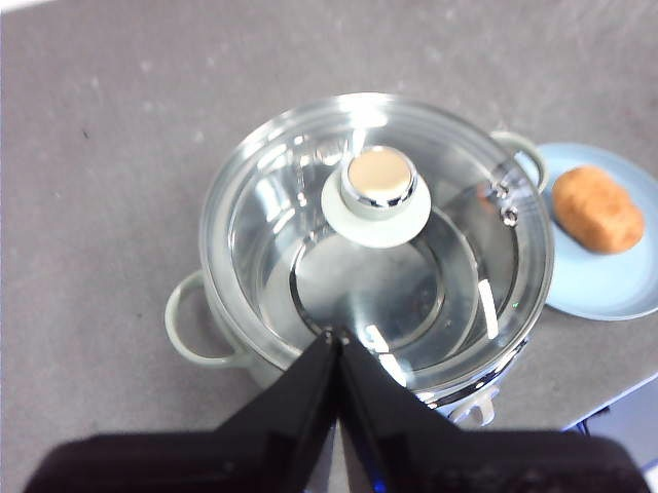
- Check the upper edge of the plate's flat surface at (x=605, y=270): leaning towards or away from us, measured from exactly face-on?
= Away from us.
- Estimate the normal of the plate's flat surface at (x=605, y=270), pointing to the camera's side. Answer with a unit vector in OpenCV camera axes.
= (-0.03, -0.43, -0.90)
